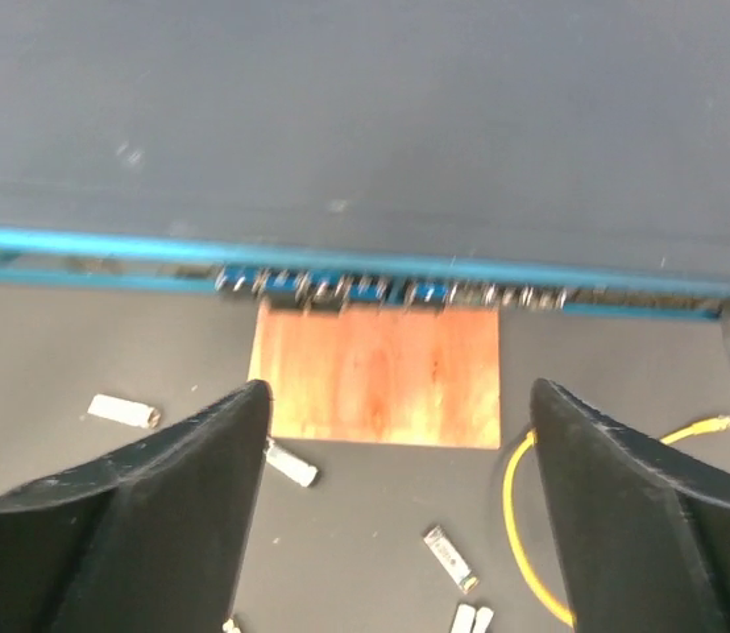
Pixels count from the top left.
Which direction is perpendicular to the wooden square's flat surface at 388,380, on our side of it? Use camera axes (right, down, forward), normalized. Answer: x=0.01, y=-0.35, z=-0.94
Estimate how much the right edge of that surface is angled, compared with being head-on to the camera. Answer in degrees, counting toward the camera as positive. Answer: -3
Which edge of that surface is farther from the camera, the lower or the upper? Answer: upper
